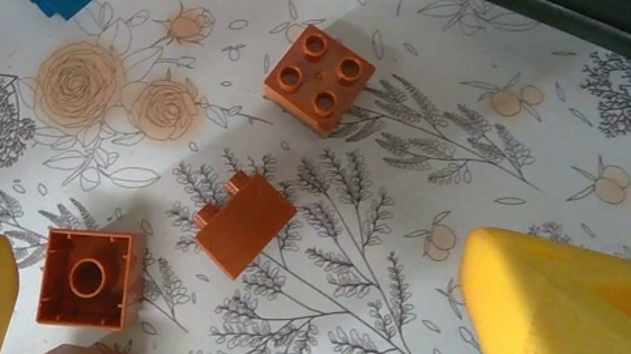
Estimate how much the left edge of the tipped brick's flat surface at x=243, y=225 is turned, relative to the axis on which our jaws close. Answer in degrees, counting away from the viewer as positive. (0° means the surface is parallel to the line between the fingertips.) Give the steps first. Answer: Normal (right, down, forward): [0.08, -0.09, -0.99]
Line between the fingertips: [0.99, -0.03, 0.15]
Result: 4
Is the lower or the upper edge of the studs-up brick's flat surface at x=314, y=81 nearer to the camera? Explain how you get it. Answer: Normal (right, down, forward): [0.06, -0.08, -1.00]
Result: lower
